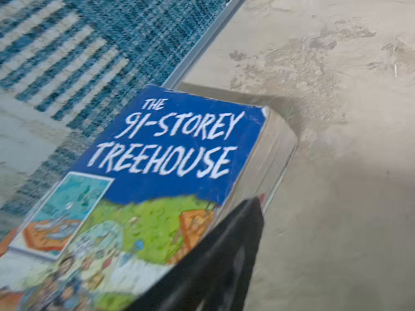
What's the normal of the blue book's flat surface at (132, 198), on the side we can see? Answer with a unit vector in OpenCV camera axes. (-0.60, -0.46, -0.65)
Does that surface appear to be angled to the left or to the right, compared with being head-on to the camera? Left.
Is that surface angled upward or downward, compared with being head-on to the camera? Up.
